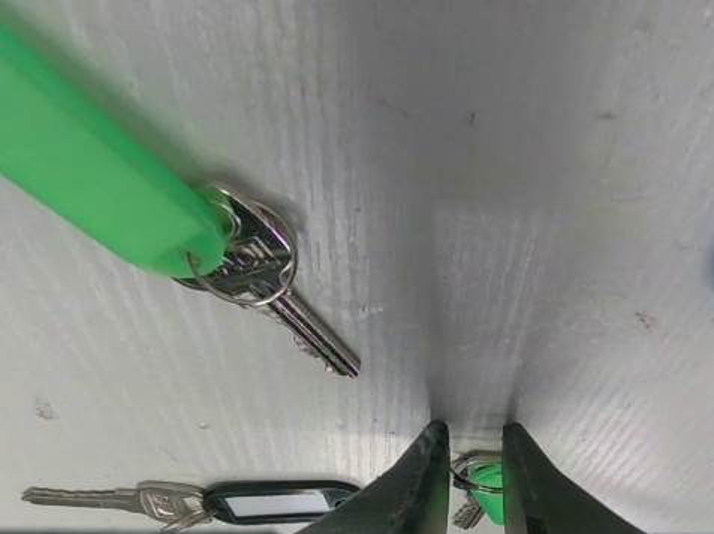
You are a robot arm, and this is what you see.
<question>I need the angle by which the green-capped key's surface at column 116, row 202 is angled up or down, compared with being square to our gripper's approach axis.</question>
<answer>5 deg down.</answer>
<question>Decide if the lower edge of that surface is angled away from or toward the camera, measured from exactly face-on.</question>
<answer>Away from the camera.</answer>
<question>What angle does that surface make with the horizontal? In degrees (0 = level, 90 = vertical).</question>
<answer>6 deg.</answer>
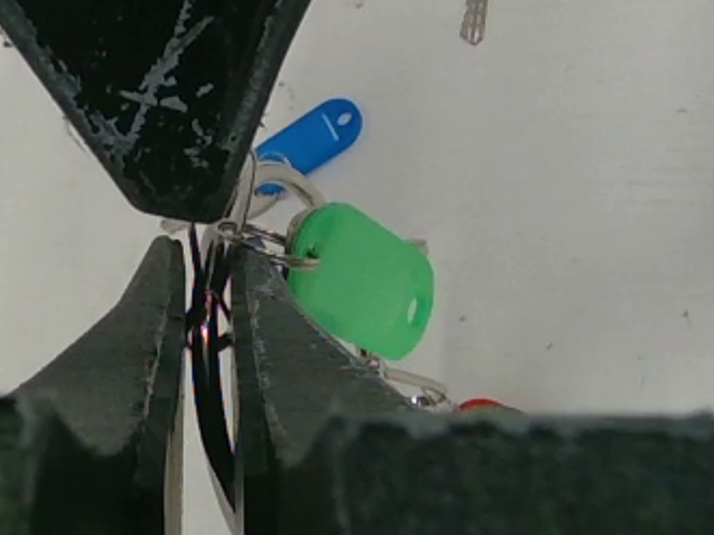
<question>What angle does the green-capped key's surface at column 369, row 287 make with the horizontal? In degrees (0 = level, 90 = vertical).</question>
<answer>79 deg.</answer>
